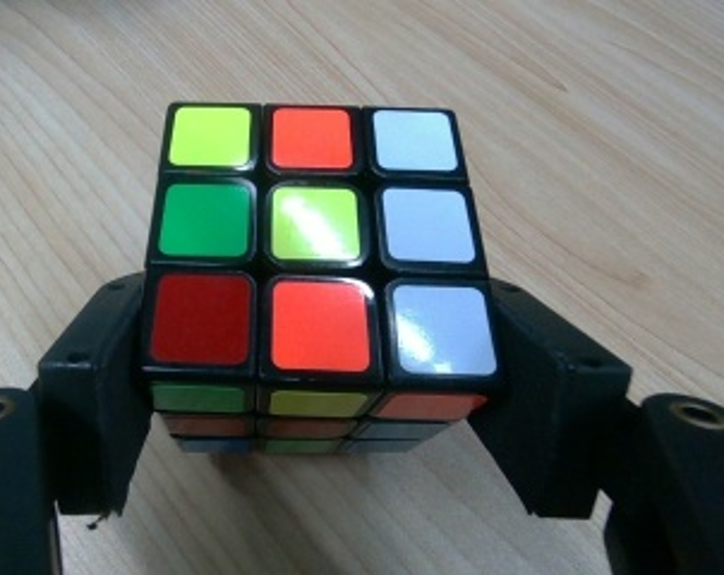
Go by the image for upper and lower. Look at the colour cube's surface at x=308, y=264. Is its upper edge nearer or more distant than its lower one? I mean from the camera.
more distant

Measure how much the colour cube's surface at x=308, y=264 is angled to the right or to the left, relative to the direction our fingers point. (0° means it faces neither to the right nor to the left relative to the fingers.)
1° right

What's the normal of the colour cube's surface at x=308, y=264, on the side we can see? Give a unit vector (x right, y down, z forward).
x=0.21, y=-0.42, z=-0.88

